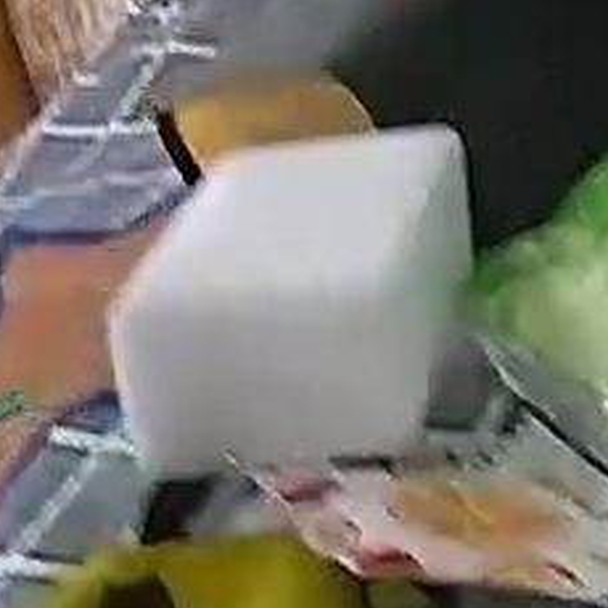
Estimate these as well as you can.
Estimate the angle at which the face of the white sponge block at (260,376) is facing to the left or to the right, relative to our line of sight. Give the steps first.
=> Normal (right, down, forward): [-0.32, 0.20, -0.93]
Result: 20 degrees to the left.
